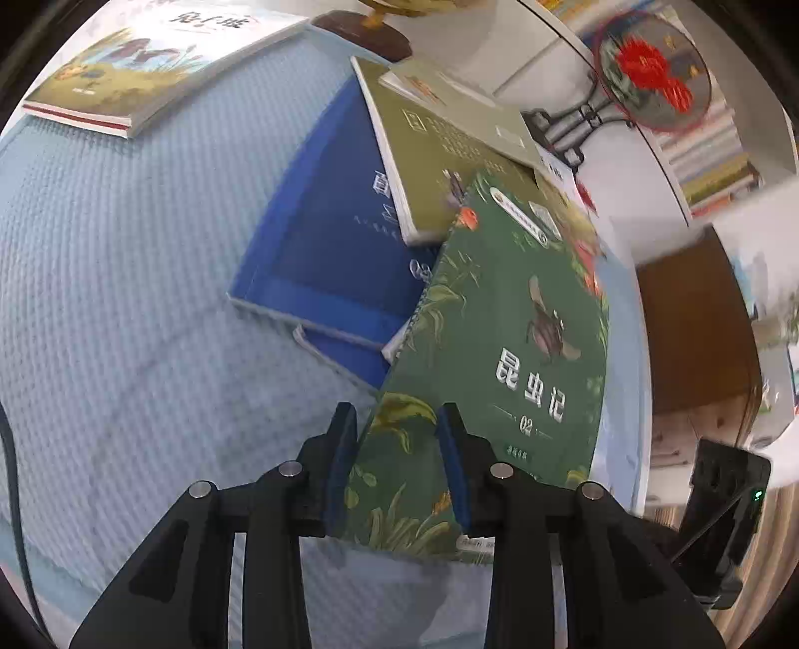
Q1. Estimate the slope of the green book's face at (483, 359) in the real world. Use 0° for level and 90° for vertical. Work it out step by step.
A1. Normal (right, down, forward): x=0.44, y=-0.23, z=-0.87
Up: x=0.50, y=-0.27, z=-0.82
Result: 5°

